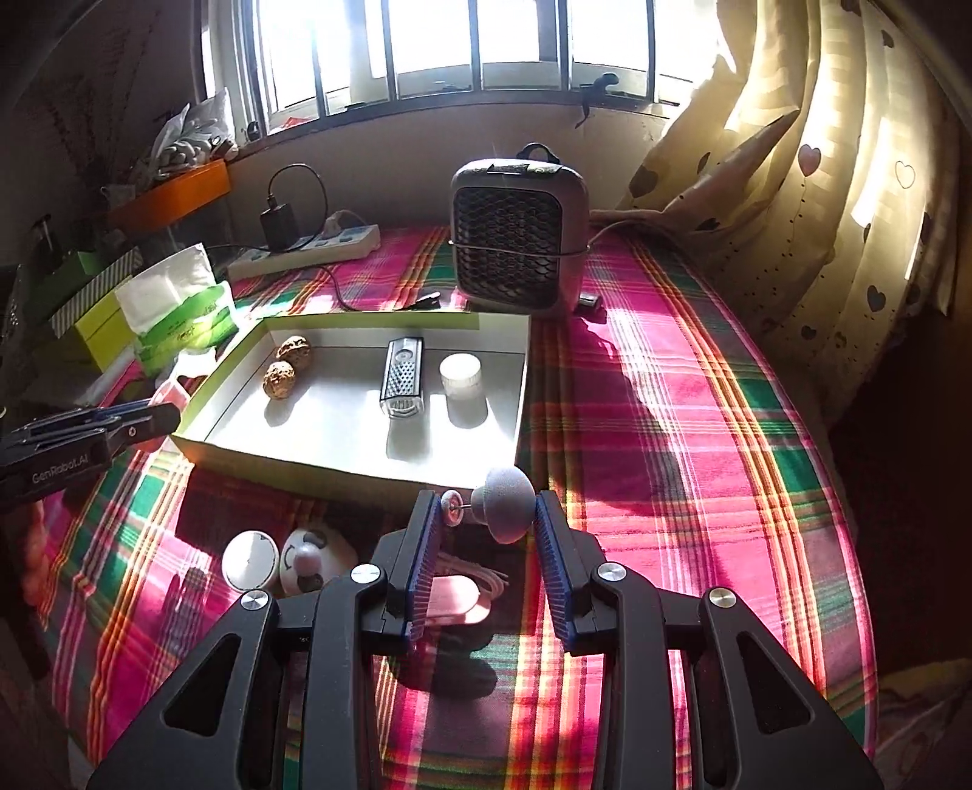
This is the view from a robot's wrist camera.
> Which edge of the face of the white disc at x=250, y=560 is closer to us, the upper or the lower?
lower
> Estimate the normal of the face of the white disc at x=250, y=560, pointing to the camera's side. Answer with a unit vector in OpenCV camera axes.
[-0.03, -0.74, -0.68]
